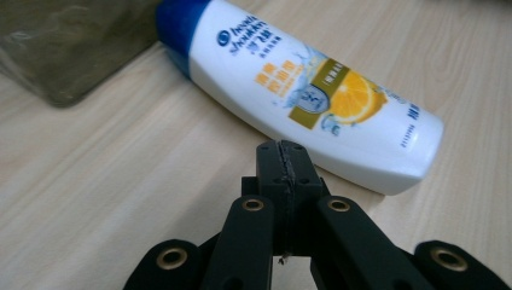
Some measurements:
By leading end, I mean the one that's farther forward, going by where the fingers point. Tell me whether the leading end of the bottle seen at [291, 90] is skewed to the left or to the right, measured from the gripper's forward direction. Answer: to the left
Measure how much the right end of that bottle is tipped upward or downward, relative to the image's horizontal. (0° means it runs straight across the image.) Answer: downward by 32°
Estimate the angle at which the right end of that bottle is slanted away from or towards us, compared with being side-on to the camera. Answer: towards us by 13°
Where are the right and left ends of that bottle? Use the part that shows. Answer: [424, 174] and [158, 6]
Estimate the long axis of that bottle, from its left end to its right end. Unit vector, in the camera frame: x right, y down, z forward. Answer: x=0.81, y=0.56, z=-0.17
